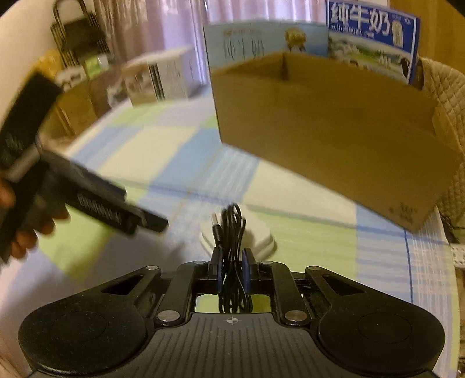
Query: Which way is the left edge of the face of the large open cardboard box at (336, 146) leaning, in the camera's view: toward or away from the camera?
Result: away
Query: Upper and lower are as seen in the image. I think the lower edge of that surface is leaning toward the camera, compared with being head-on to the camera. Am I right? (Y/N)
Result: N
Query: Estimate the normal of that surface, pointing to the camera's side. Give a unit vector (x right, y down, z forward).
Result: [-0.64, 0.60, -0.48]
